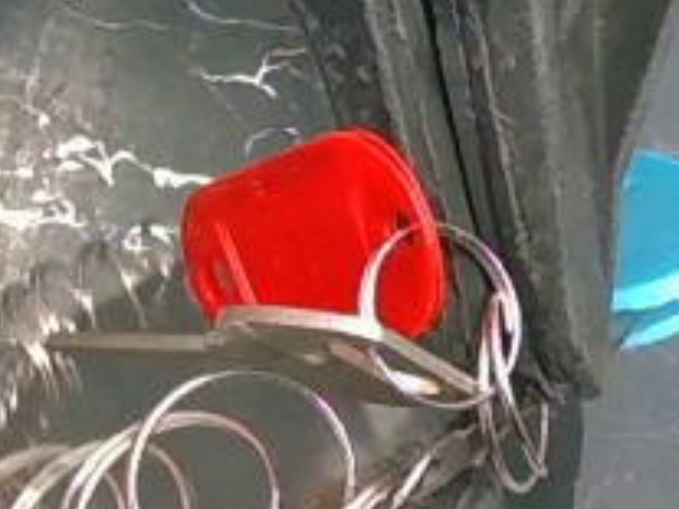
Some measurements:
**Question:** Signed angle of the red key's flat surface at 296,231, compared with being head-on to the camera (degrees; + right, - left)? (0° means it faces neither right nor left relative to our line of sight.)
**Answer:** -37

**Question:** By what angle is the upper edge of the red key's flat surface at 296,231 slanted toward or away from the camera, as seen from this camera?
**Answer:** toward by 3°

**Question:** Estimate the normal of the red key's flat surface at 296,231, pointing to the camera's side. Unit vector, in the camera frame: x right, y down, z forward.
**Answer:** (-0.57, 0.06, -0.82)

